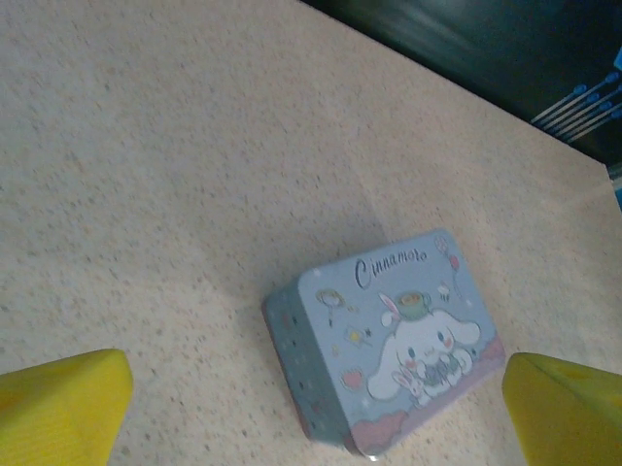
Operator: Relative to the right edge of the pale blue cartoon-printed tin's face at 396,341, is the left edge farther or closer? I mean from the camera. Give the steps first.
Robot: Normal (right, down, forward): [0.46, -0.36, -0.81]
Result: closer
